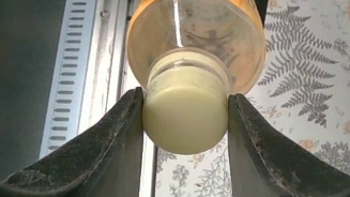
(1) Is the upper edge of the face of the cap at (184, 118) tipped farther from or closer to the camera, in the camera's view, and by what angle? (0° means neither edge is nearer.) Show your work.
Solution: Normal (right, down, forward): (-0.02, 0.51, -0.86)
Result: 33 degrees closer
